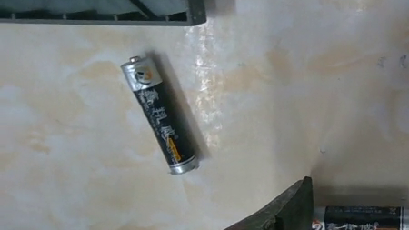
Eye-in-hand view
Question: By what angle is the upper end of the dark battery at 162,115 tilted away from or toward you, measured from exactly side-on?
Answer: 11° toward me

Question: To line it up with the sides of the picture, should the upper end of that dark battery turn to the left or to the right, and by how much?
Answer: turn it 25° to the right

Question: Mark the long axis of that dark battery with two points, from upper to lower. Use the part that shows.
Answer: 135,56 and 188,171

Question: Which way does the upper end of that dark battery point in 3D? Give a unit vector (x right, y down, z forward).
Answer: (-0.35, -0.91, -0.22)

